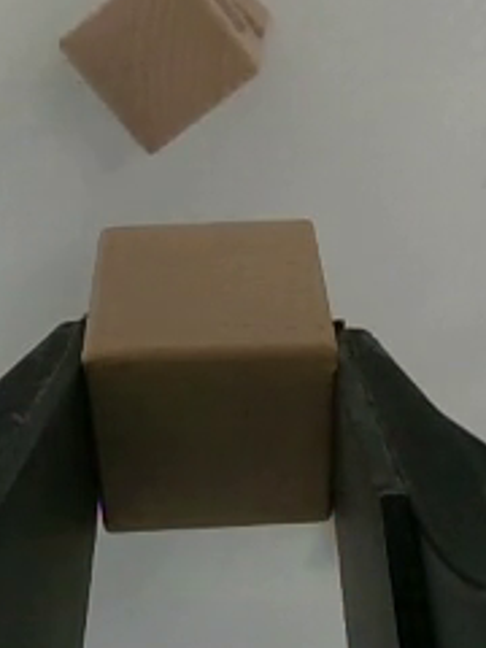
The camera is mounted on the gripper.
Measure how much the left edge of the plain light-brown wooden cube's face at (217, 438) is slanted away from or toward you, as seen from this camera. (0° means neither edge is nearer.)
Away by 1°
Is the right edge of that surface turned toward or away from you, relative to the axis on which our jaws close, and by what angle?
Away by 1°
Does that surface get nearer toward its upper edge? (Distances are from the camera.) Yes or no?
Yes
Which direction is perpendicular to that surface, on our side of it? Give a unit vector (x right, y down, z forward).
x=0.00, y=0.60, z=-0.80
